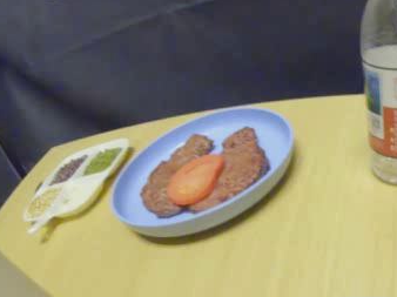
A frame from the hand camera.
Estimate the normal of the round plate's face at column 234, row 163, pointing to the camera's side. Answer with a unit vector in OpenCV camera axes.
(-0.39, -0.78, -0.49)
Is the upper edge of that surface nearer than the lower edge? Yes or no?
No
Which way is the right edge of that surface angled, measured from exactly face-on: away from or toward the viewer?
Toward
